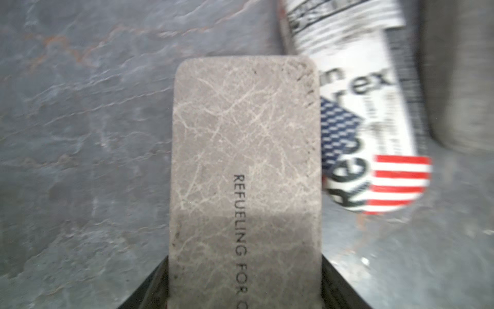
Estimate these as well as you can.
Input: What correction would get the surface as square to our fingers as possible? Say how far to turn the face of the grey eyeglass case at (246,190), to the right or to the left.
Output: Turn it 3 degrees right
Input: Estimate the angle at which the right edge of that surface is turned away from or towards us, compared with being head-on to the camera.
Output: 2 degrees towards
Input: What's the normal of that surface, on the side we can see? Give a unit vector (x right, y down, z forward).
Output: x=-0.04, y=-0.09, z=-0.99
